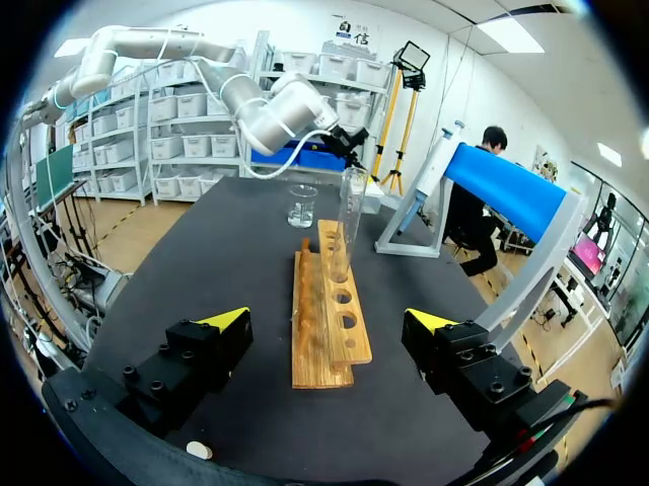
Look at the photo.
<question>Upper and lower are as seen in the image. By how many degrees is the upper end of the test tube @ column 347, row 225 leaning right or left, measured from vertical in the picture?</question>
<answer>11 degrees right.</answer>
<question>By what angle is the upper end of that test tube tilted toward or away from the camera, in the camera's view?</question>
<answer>32 degrees toward.</answer>
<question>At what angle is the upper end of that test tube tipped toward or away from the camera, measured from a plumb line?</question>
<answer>2 degrees toward.</answer>
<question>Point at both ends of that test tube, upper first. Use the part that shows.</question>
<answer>column 358, row 168 and column 336, row 282</answer>
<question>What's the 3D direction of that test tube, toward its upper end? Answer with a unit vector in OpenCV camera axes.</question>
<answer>(0.11, -0.81, -0.58)</answer>
